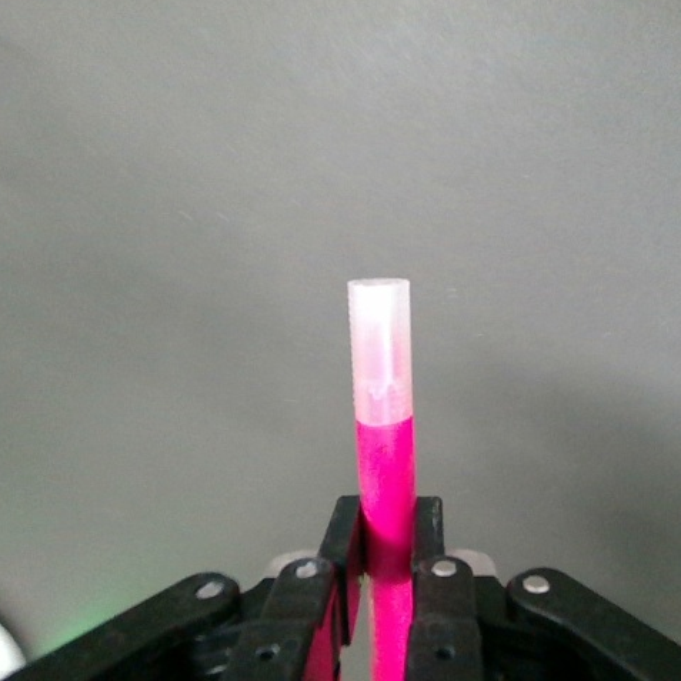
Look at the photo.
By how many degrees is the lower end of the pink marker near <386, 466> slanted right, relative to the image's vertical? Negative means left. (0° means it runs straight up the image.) 2
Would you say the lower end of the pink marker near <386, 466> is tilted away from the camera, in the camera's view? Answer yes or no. yes
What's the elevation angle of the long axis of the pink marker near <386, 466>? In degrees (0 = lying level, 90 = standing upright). 1°
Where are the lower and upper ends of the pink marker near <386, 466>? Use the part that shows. <392, 680> and <381, 279>
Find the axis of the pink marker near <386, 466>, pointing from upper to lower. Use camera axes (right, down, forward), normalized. x=0.04, y=0.98, z=0.21
